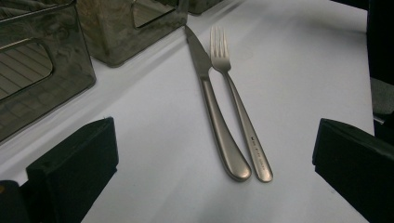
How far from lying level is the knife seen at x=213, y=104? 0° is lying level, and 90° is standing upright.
0°.
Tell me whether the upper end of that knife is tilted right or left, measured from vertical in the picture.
Left.
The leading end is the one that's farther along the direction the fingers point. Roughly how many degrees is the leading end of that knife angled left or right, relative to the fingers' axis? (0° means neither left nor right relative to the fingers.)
Left by 11°.
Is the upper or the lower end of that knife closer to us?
The lower end.
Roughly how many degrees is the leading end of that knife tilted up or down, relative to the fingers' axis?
Up by 32°.
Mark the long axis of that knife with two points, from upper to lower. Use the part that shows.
x=188, y=24 and x=236, y=183
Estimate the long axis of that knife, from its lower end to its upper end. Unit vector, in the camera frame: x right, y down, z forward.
(-0.17, -0.75, 0.64)
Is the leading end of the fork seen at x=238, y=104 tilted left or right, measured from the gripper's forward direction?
Left.
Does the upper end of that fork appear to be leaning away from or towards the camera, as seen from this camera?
Away from the camera.
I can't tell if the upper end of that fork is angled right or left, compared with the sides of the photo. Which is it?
Left.
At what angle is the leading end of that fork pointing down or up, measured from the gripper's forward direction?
Up by 33°.
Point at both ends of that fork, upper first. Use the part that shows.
x=208, y=29 and x=268, y=181
